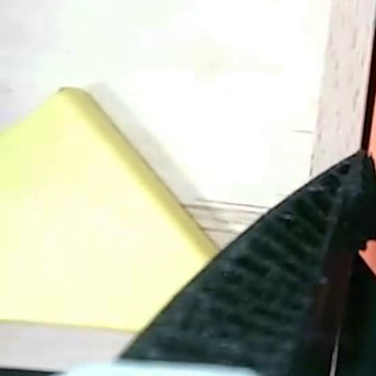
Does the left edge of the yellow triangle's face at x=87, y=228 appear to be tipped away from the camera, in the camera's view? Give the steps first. Normal (right, down, forward): (-0.33, 0.11, -0.94)
Result: Yes.
